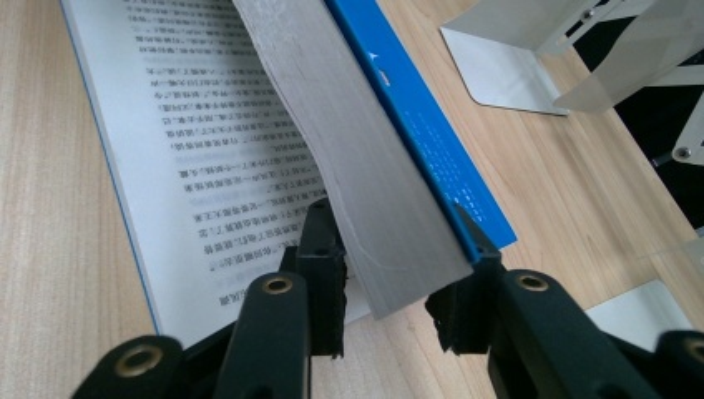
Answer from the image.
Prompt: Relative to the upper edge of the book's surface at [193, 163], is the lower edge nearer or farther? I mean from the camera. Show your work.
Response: Normal (right, down, forward): x=0.42, y=-0.45, z=-0.79
Result: Nearer

